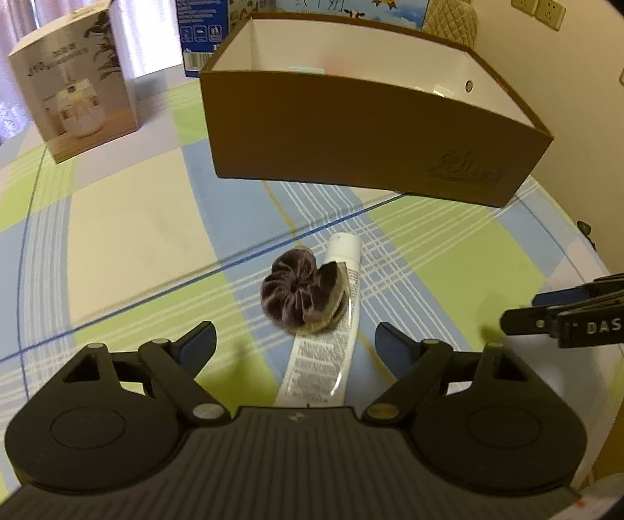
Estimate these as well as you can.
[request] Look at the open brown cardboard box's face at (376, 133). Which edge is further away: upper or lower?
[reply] Lower.
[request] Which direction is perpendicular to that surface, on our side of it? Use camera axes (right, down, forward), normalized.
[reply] [-0.02, 0.87, -0.49]
